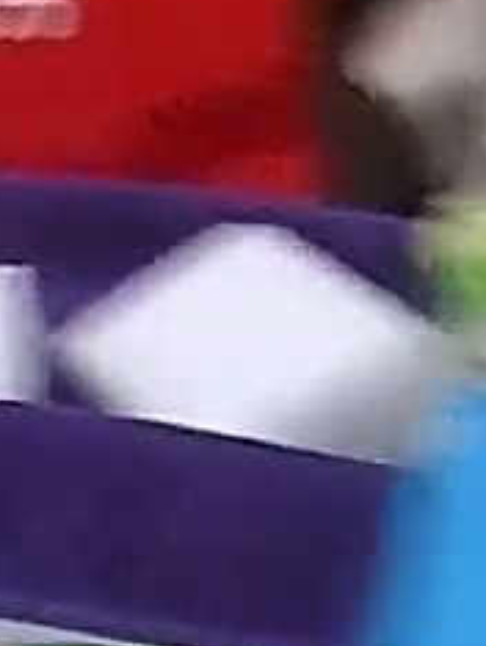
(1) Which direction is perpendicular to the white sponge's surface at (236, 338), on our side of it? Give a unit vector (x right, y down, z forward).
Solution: x=-0.49, y=-0.75, z=-0.43
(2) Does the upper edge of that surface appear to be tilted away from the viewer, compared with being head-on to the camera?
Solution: yes
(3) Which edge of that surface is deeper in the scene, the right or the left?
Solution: left
